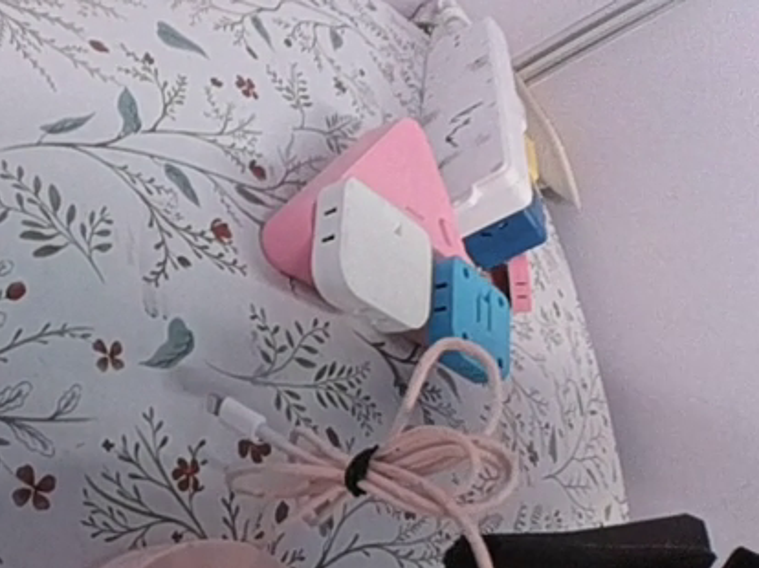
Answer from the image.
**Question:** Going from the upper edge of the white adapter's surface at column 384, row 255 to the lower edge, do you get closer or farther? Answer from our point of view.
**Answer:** Closer.

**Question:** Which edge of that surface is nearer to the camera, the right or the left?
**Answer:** Left.

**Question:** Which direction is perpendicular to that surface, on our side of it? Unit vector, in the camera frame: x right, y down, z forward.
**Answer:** (0.80, -0.19, -0.57)

